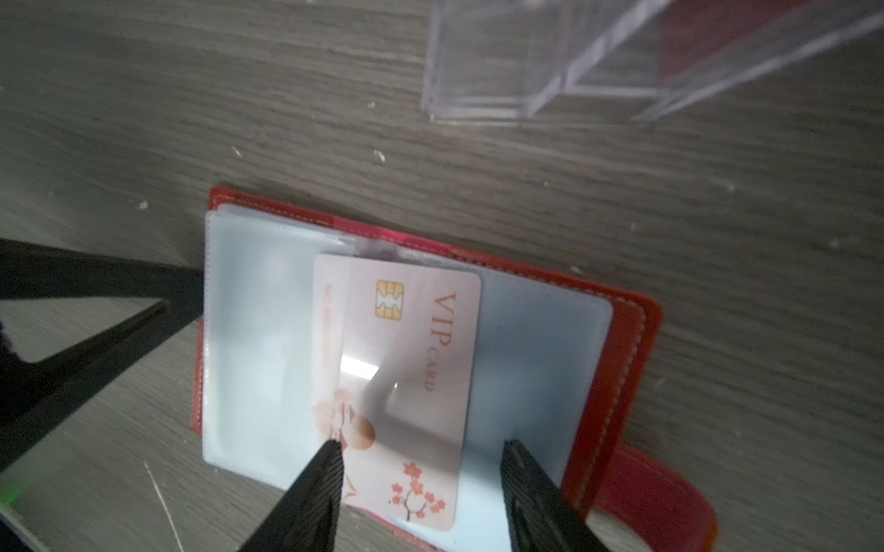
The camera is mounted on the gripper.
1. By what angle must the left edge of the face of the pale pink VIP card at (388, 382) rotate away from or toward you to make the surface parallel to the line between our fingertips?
Turn it 16 degrees toward me.
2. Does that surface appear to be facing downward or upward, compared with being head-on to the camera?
Down.
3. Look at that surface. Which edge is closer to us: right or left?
Right.
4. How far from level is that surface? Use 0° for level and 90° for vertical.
3 degrees.
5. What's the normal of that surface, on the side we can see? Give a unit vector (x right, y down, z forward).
(-0.21, 0.12, -0.97)
